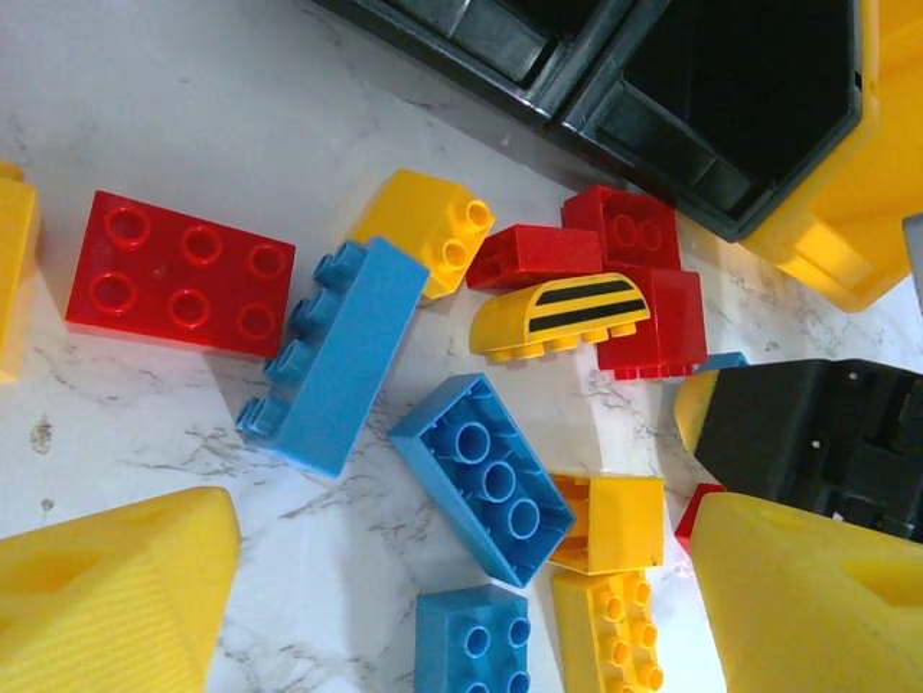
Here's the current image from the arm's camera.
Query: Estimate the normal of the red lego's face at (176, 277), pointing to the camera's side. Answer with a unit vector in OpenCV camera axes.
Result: x=0.57, y=-0.11, z=-0.81
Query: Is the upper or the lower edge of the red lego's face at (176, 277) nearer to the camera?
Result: lower
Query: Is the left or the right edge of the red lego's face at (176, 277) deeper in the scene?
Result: right
